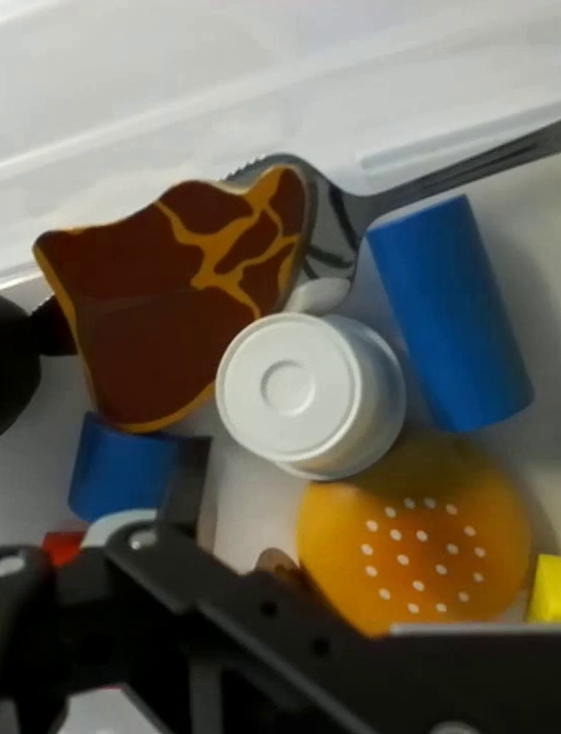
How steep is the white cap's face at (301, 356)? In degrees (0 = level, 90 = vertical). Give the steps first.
Normal (right, down, forward): (-0.24, -0.01, -0.97)
Up: (-0.14, 0.16, -0.98)
Result: 11 deg

